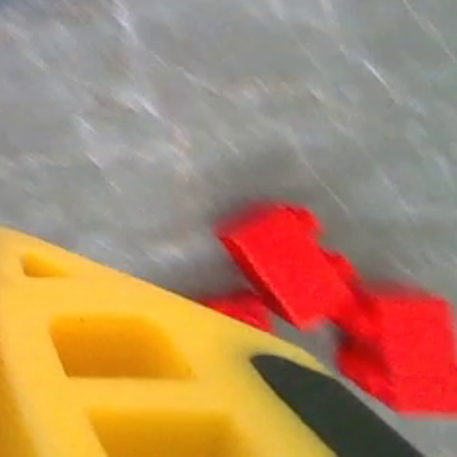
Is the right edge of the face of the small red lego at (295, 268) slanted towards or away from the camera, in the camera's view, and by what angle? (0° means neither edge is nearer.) 17 degrees away
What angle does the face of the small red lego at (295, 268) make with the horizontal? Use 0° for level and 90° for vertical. 1 degree
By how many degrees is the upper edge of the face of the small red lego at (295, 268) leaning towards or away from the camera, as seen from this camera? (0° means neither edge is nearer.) 6 degrees towards
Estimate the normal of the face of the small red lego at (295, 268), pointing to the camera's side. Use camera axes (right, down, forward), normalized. x=0.23, y=0.07, z=-0.97
